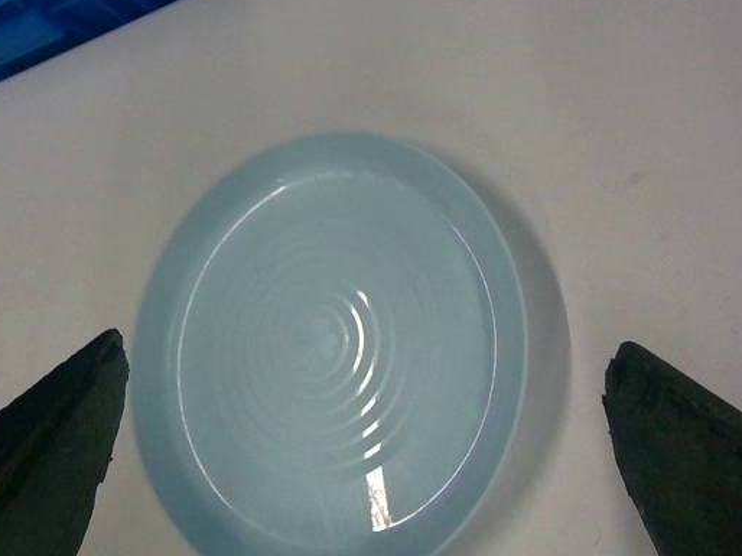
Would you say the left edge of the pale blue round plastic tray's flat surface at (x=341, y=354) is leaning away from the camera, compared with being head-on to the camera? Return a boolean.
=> True
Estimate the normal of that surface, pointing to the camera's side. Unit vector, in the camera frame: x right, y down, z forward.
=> x=-0.42, y=-0.21, z=-0.88
